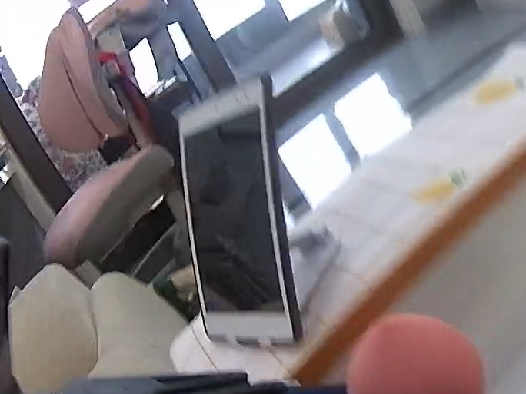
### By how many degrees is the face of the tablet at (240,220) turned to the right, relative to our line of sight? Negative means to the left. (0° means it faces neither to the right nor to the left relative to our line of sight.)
-53

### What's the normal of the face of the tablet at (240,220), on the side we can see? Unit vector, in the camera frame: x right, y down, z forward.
[-0.77, 0.09, -0.63]

